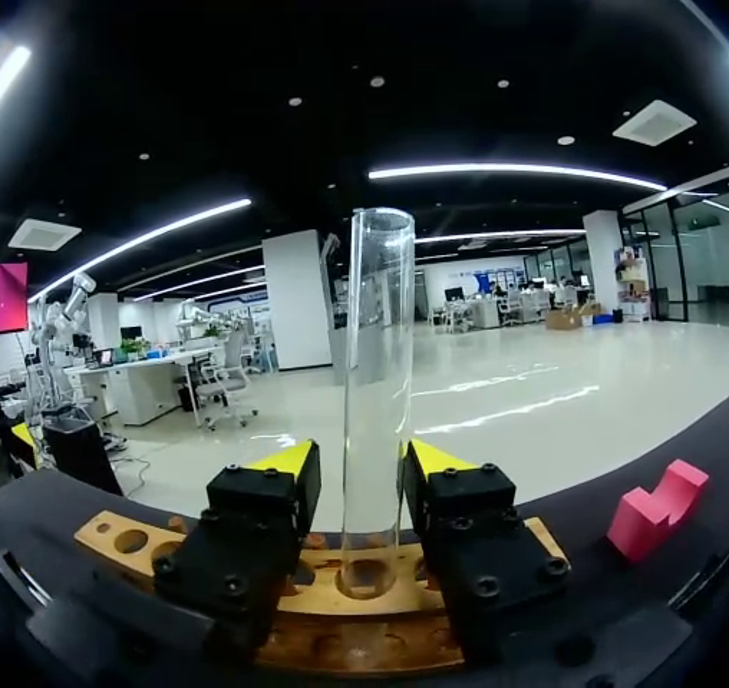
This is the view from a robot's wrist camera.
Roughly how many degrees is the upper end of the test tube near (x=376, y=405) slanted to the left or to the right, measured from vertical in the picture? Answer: right by 2 degrees
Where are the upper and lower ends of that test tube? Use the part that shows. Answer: (x=383, y=208) and (x=366, y=599)
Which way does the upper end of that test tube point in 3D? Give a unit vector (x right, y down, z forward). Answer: (0.04, -1.00, 0.02)
